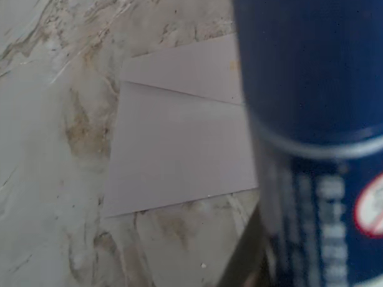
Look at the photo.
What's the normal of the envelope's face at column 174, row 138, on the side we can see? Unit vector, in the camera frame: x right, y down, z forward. [-0.51, -0.20, -0.83]
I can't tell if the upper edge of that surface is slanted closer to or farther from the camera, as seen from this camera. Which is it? Farther from the camera.
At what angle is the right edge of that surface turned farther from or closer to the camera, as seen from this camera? Closer to the camera by 33°.
